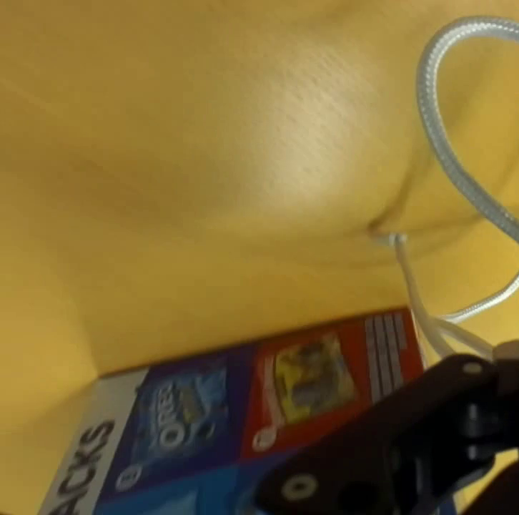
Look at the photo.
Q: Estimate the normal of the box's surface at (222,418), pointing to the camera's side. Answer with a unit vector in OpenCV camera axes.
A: [-0.31, -0.84, -0.45]
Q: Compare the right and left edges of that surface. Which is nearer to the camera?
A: right
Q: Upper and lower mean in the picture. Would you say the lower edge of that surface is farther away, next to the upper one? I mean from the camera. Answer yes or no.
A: no
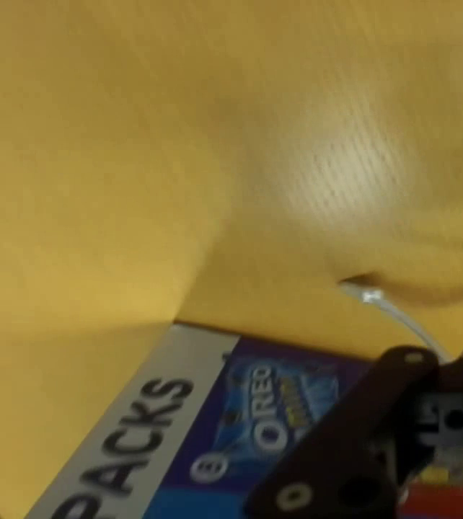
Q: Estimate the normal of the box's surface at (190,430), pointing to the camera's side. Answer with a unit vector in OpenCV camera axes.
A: [0.09, -0.89, -0.44]
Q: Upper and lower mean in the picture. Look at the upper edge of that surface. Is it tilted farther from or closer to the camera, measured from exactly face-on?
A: farther
